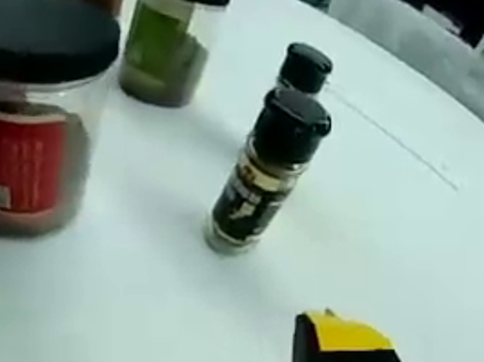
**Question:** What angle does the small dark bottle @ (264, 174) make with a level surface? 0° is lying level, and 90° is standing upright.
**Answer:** 87 degrees.

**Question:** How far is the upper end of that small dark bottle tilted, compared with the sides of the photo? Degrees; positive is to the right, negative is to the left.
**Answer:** 29

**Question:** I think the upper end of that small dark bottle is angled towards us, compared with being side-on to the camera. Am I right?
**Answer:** Yes.

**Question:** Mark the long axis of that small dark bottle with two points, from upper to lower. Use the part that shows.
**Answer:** (306, 95) and (219, 251)

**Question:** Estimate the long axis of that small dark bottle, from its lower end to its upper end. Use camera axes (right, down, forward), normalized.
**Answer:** (0.39, -0.74, -0.55)

